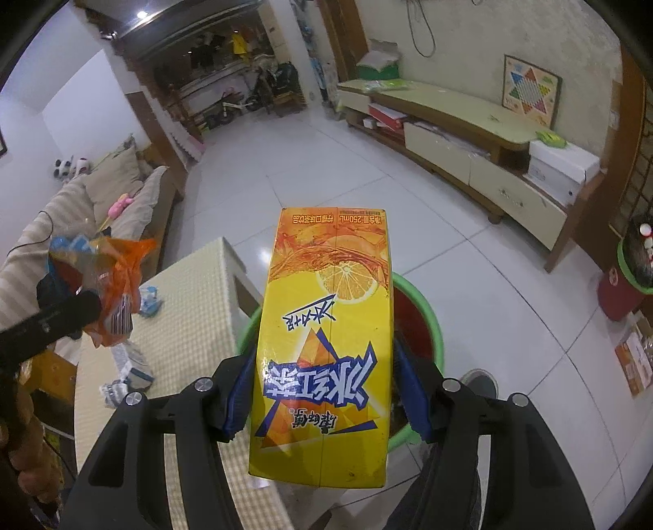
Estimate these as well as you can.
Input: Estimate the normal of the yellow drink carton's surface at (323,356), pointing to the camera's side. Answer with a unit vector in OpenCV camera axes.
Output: (-0.07, -0.49, -0.87)
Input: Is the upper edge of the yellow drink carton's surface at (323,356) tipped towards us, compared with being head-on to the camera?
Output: no
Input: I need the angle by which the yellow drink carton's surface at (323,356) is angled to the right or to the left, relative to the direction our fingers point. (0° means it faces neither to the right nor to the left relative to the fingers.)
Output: 6° to the left
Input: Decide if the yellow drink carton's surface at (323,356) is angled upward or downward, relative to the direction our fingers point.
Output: upward
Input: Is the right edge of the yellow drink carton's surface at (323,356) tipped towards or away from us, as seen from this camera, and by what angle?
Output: 5° towards us
